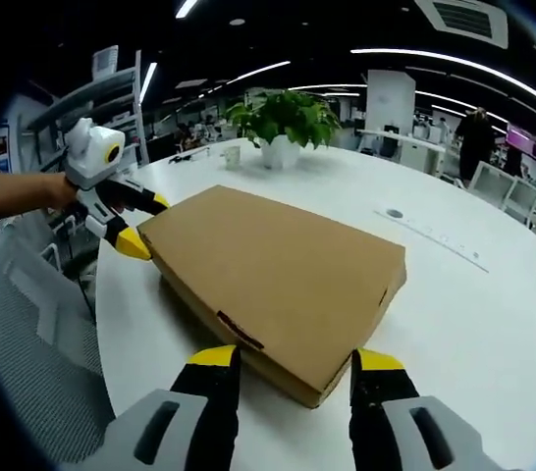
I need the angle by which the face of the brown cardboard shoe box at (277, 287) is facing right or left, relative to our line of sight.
Left by 7°.
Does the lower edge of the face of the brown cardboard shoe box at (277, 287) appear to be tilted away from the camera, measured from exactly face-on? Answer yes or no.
No.
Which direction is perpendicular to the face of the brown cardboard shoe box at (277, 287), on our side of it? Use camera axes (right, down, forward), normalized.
[-0.11, -0.83, -0.55]
